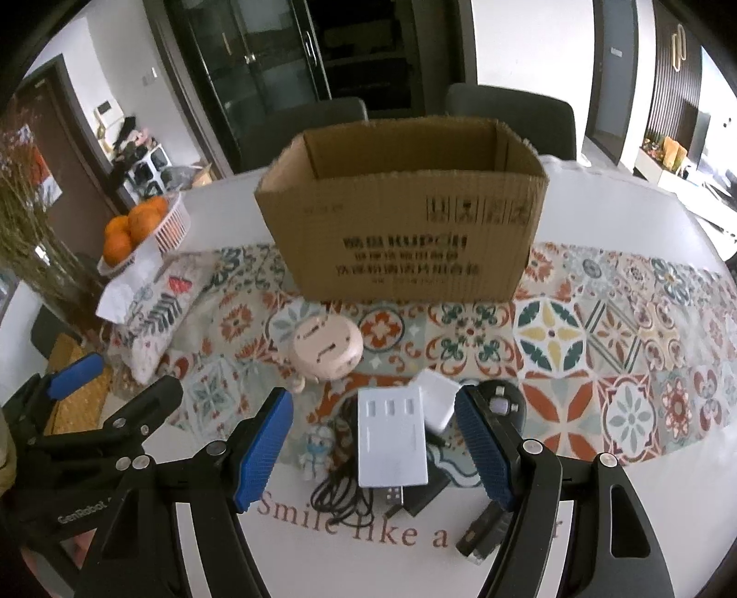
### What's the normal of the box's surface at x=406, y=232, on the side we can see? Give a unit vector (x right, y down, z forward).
[-0.12, 0.81, -0.58]

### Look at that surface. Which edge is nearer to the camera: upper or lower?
upper

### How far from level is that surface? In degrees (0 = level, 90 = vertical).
90 deg

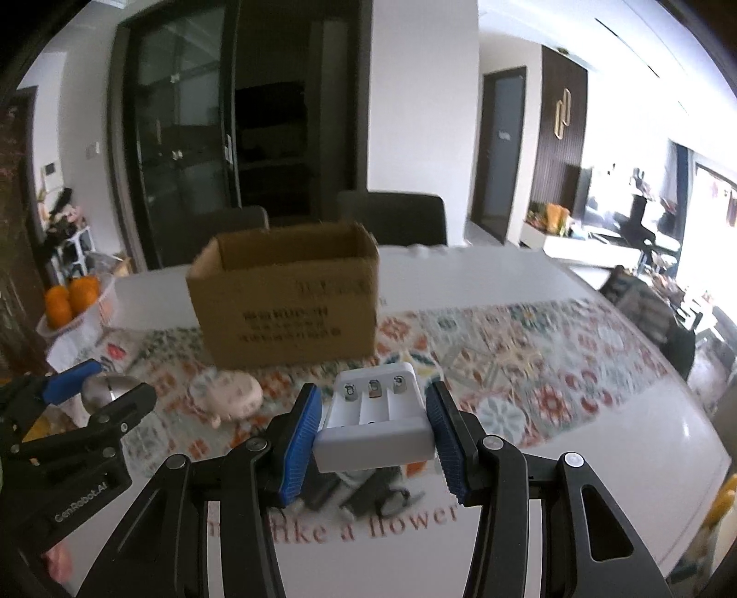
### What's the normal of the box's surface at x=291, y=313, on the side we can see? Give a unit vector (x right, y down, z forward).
[0.17, 0.53, -0.83]

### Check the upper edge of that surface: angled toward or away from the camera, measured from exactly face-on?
toward

